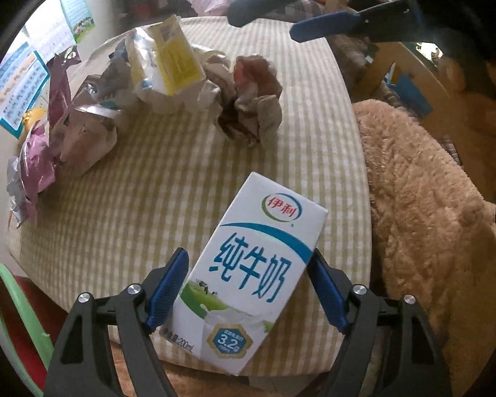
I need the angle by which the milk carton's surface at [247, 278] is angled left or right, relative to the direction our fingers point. Right by 1 degree
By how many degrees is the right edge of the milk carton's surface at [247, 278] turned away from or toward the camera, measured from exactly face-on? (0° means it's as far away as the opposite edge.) Away by 1 degree
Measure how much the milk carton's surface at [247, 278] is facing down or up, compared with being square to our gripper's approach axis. Up by 33 degrees
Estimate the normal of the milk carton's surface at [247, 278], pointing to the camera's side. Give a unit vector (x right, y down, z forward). x=0.03, y=-0.33, z=-0.94
